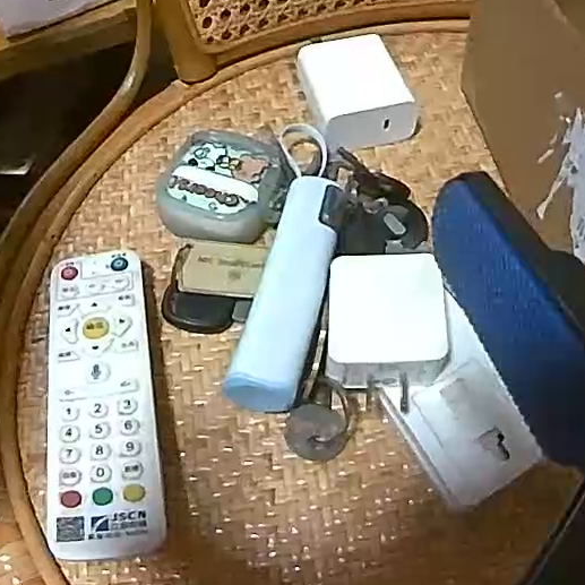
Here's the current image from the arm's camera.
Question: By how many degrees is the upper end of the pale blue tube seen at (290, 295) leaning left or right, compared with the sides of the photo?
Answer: Right by 16 degrees.

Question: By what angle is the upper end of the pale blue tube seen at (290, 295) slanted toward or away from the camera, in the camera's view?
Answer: Away from the camera by 31 degrees.

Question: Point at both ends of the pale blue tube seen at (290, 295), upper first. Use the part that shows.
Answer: (321, 176) and (254, 412)

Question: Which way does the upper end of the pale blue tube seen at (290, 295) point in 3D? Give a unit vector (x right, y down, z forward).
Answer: [0.21, -0.83, 0.51]

